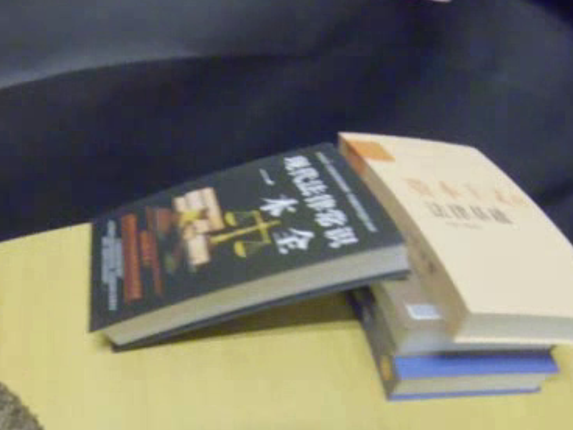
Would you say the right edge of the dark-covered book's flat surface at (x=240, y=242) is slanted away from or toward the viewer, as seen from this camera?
Toward.
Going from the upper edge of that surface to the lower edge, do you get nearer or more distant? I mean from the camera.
Nearer.
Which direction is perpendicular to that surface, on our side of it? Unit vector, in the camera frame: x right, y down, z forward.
x=-0.28, y=-0.71, z=-0.65
